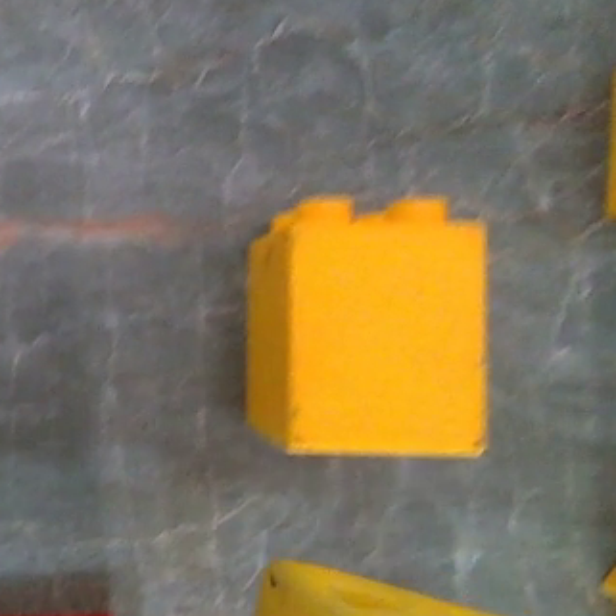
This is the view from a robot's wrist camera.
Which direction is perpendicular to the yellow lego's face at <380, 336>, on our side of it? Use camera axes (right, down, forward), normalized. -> x=0.27, y=-0.05, z=-0.96
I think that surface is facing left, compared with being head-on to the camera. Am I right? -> no
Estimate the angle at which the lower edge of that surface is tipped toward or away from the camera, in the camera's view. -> toward by 1°
